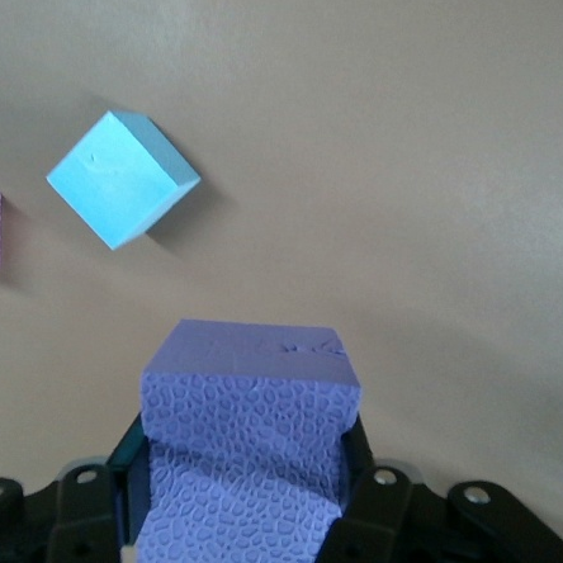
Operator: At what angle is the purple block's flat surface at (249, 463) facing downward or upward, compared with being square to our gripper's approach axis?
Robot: Down by 3 degrees
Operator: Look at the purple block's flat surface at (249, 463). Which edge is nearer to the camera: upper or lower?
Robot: Upper
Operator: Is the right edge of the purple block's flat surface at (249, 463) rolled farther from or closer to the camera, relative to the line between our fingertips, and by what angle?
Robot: Farther by 2 degrees
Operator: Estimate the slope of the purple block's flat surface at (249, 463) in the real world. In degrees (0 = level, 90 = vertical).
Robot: 10 degrees
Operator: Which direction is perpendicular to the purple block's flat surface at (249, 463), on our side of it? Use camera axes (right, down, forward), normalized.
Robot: [0.04, 0.17, -0.98]
